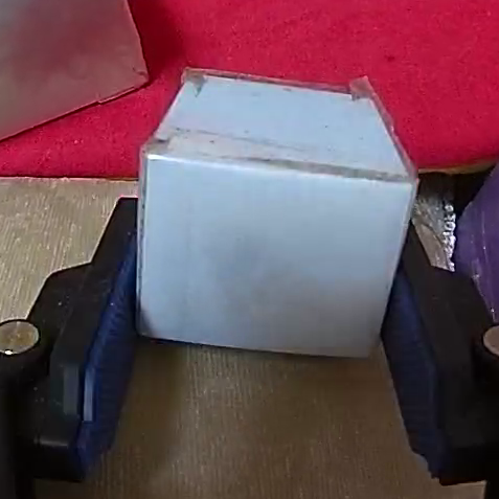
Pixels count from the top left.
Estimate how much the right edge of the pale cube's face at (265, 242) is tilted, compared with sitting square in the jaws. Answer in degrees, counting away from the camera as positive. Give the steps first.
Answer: Normal (right, down, forward): [-0.03, 0.46, -0.89]
Line between the fingertips: [1.00, 0.00, -0.01]
Result: -1
